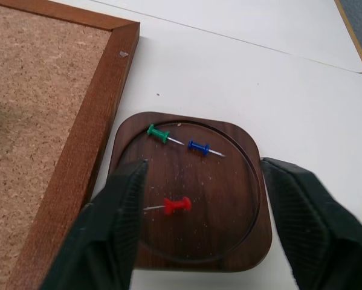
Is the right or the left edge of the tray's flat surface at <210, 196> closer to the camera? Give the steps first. Normal (right, down, forward): [0.22, -0.52, -0.83]
Result: Left.
